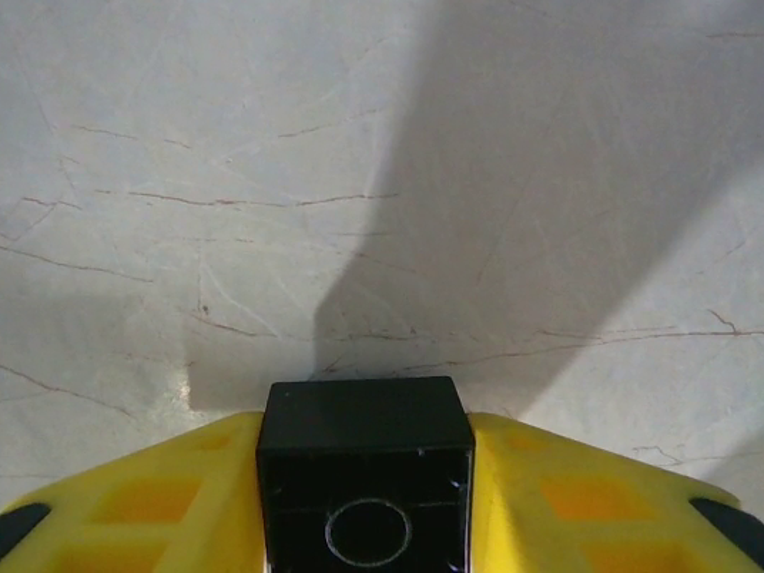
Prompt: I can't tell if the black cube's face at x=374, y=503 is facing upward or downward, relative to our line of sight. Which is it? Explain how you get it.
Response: Normal (right, down, forward): [0.05, 0.31, -0.95]
Result: down

